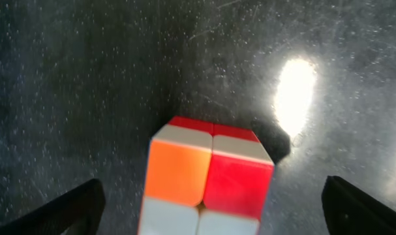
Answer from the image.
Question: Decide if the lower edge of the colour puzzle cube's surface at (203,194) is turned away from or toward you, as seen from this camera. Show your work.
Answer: Normal (right, down, forward): [-0.08, 0.17, -0.98]
Result: Away

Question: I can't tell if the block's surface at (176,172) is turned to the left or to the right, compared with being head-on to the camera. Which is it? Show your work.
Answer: Normal (right, down, forward): [-0.09, 0.16, -0.98]
Result: Left

